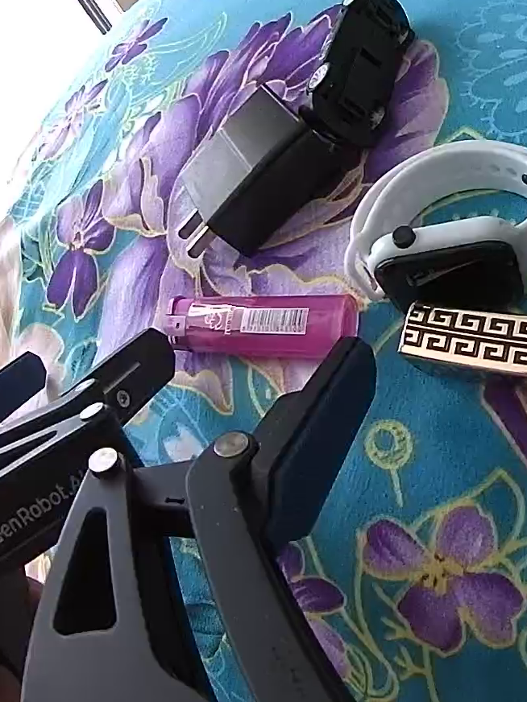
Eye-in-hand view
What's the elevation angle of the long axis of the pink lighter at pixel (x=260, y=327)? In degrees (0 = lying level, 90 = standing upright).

1 degree

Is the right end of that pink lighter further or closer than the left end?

Closer

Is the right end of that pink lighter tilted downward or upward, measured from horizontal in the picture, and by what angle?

0 degrees

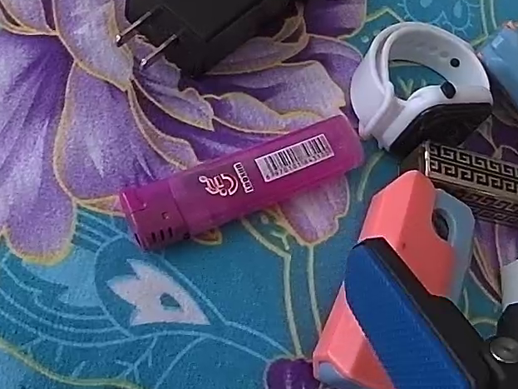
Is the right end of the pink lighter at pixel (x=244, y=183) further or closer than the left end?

Further

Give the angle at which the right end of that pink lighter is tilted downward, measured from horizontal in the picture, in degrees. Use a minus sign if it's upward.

-22

